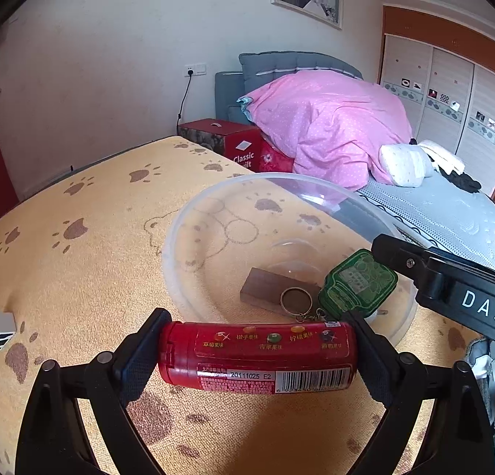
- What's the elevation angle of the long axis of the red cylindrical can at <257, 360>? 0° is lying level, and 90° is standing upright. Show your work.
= Ends: right <357, 355>; left <157, 350>
Axis, left to right (right, down, forward): x=1.00, y=0.00, z=-0.09
Up: x=0.04, y=-0.74, z=-0.67
Result: 6 degrees
